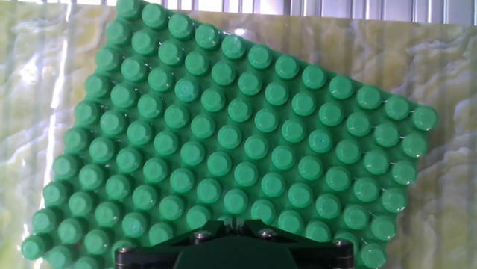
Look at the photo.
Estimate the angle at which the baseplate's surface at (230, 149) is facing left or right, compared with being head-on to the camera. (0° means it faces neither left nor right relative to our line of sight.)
4 deg left

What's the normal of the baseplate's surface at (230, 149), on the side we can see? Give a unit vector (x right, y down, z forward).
x=-0.05, y=-0.03, z=-1.00

